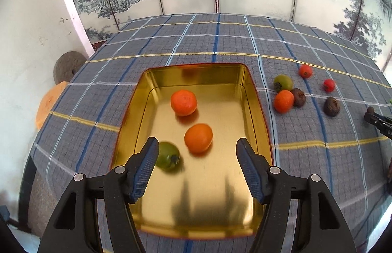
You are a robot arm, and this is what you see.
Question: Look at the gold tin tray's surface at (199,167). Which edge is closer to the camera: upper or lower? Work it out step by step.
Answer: Normal (right, down, forward): [-0.09, -0.49, -0.87]
Result: the lower edge

